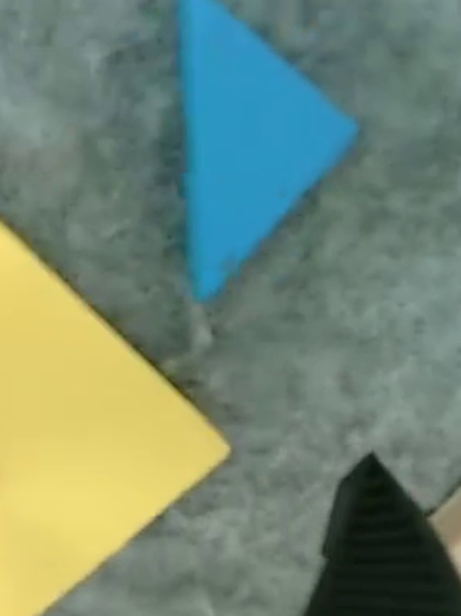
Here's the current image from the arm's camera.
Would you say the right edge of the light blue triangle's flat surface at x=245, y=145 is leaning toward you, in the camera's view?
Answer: no
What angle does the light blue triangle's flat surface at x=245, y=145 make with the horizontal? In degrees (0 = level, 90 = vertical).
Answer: 2°
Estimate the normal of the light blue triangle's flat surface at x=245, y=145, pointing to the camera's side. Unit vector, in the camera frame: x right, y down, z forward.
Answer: (0.35, 0.25, -0.90)
